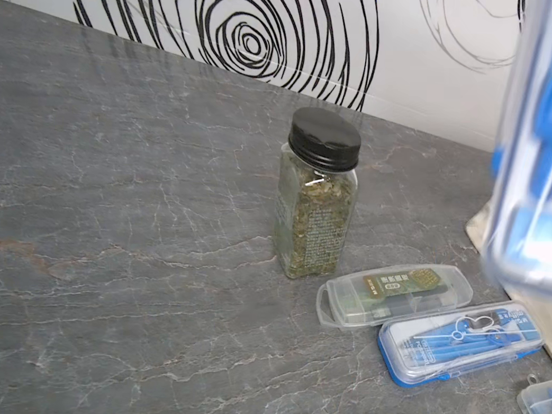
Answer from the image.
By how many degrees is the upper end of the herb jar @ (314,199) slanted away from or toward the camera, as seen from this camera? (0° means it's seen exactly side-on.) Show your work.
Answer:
Ends: upper (327,110); lower (303,280)
Axis, lower to upper (right, down, forward): [0.10, -0.83, -0.56]
Result: Toward by 33 degrees.
